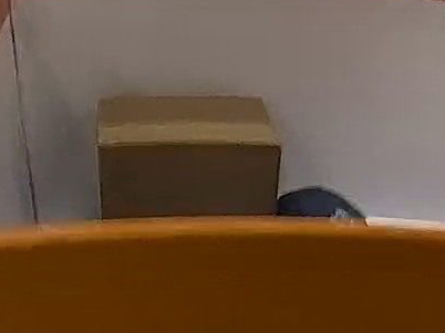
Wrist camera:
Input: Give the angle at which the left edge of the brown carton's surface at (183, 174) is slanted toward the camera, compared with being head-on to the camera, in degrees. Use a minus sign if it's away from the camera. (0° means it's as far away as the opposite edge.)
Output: 6
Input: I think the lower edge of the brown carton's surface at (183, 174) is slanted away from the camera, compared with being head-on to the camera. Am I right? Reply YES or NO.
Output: YES
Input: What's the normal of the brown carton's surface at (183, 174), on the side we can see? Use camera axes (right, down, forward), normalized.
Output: x=0.13, y=0.40, z=-0.91
